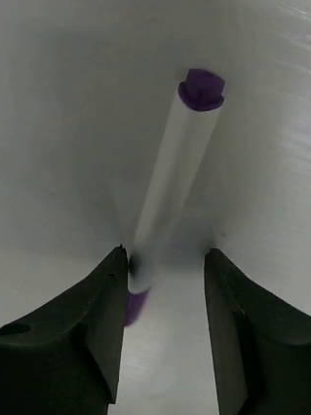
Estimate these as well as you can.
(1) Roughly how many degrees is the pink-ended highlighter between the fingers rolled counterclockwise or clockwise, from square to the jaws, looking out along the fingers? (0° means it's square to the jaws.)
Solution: 15° clockwise
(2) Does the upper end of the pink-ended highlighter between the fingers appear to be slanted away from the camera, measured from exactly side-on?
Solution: no
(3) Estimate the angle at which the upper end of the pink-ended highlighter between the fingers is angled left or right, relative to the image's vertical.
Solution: 18° right
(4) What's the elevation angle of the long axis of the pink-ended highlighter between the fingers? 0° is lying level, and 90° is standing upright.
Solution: 2°
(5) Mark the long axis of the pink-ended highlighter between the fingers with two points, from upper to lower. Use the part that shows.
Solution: x=208, y=71 and x=124, y=324
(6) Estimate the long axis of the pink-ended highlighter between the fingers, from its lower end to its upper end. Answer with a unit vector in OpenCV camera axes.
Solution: [0.22, -0.72, -0.66]
